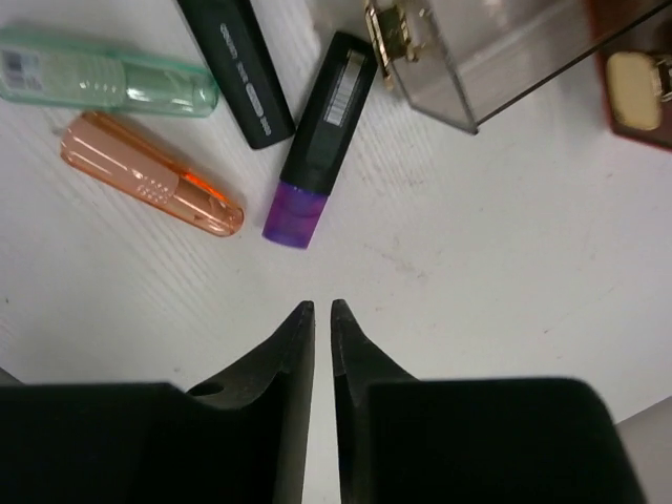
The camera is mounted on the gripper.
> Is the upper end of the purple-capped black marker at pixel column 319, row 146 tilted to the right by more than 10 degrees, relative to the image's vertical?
Yes.
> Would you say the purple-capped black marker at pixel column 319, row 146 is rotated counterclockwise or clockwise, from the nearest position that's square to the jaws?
CW.
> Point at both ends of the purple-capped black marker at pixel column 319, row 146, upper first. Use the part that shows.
column 359, row 38 and column 283, row 244
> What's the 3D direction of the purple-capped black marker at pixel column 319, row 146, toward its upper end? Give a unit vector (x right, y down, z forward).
[0.37, -0.88, -0.30]
